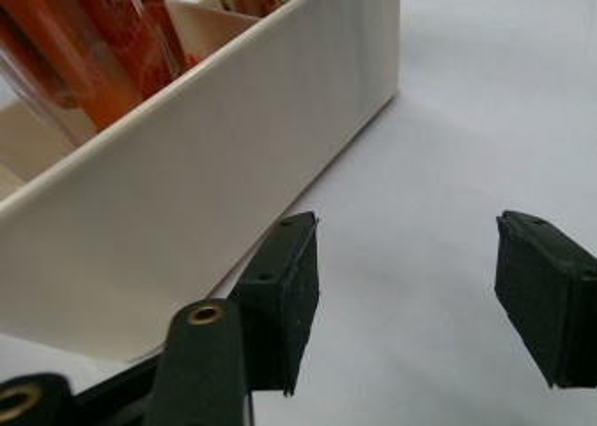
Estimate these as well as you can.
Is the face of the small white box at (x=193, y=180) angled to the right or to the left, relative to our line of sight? right
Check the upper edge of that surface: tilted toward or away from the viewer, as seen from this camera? toward
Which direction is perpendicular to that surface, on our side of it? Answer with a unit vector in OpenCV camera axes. (0.76, 0.43, -0.49)
